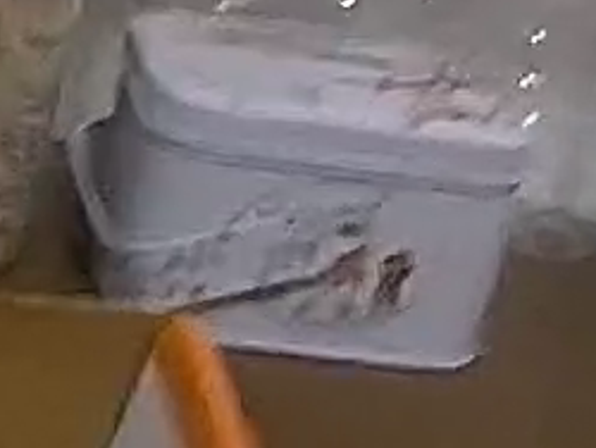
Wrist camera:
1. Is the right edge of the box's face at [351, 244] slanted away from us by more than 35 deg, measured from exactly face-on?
no
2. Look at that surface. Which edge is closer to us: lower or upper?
upper
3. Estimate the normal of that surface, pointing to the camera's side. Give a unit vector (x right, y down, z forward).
x=0.29, y=0.35, z=-0.89
